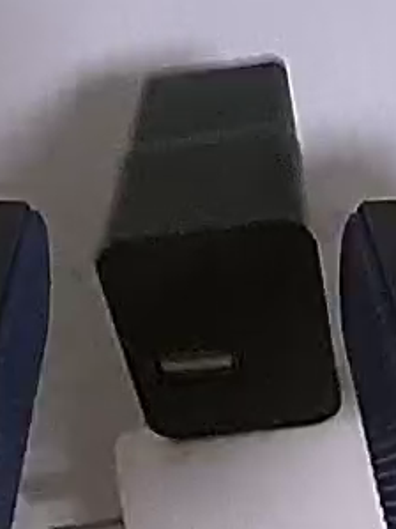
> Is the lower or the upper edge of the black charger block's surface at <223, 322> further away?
lower
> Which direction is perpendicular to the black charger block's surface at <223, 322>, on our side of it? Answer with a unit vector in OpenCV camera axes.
[0.01, 0.61, -0.79]
